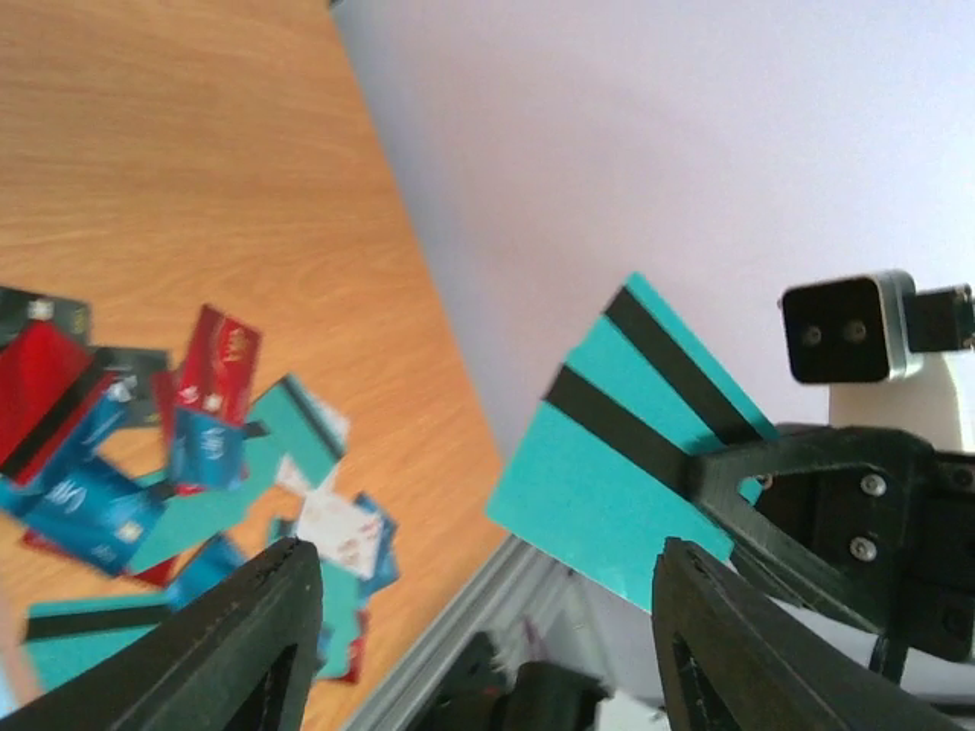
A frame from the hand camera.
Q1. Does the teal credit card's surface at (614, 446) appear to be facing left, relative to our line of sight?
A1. no

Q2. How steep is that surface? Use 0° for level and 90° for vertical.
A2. 36 deg

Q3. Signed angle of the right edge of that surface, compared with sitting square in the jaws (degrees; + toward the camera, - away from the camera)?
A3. -24

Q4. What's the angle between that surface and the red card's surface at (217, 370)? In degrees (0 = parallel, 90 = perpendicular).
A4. 37 deg

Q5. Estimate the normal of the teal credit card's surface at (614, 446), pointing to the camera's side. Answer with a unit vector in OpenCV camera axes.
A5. [0.40, -0.06, -0.91]

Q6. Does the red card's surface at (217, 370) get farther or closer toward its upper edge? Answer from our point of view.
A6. farther

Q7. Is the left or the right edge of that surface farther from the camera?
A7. the right edge

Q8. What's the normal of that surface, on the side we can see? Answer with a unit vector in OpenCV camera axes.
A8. [0.82, -0.29, -0.50]

